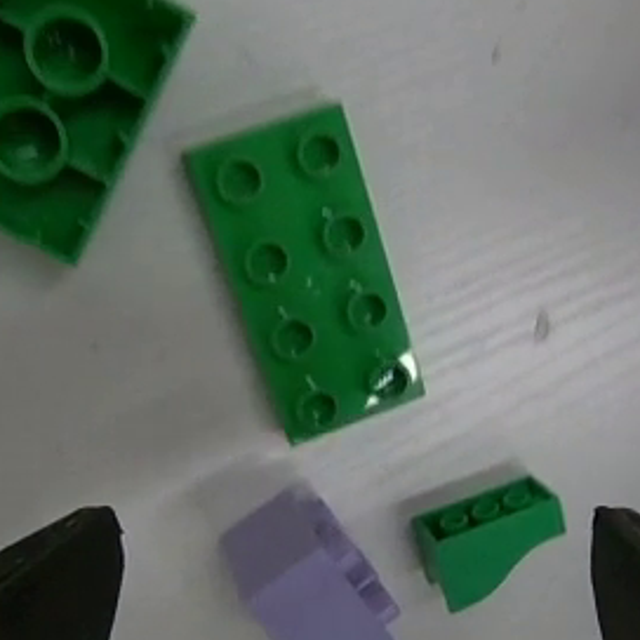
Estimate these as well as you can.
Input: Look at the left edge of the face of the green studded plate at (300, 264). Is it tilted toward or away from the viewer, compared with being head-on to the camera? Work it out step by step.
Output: Normal (right, down, forward): x=0.20, y=0.18, z=-0.96
Result: toward
